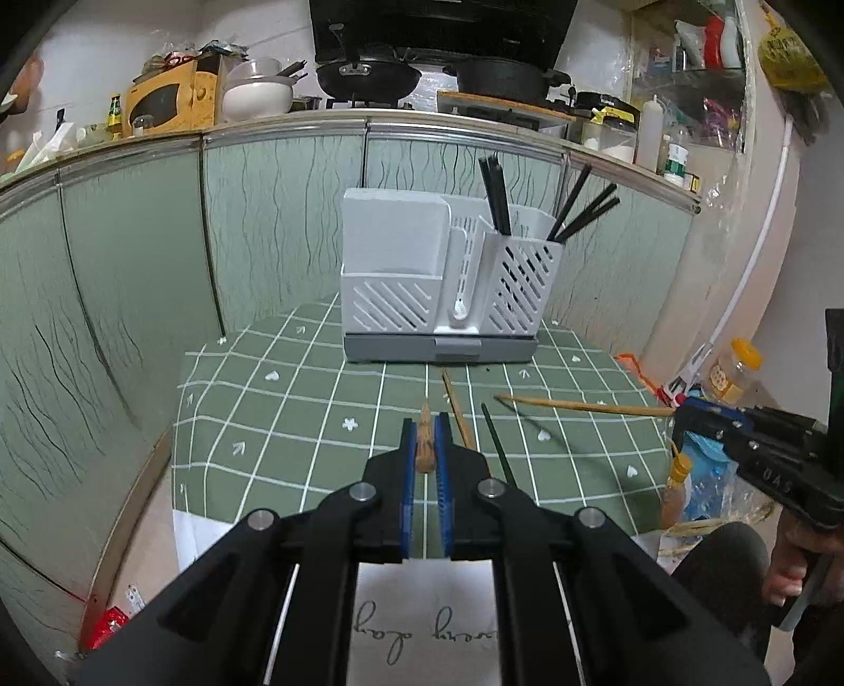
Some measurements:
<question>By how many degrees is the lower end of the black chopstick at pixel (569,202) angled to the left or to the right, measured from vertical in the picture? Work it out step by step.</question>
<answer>Ends: lower (548,241); upper (590,164)
Result: Left by 29 degrees</answer>
